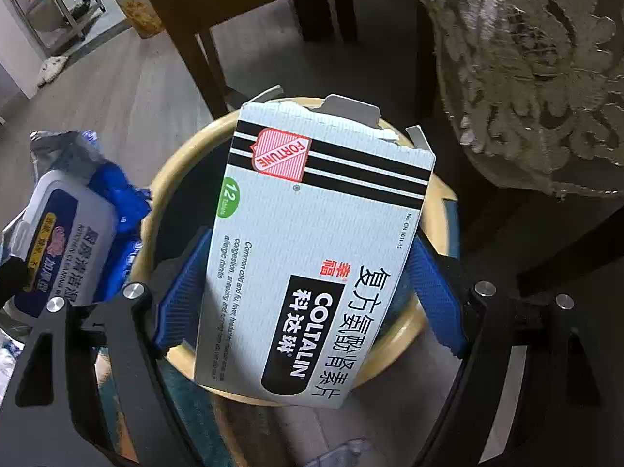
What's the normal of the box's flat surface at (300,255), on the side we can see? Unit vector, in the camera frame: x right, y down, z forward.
x=0.07, y=0.30, z=-0.95
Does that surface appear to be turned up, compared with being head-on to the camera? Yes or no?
no
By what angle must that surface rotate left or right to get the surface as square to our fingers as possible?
turn it left by 4°
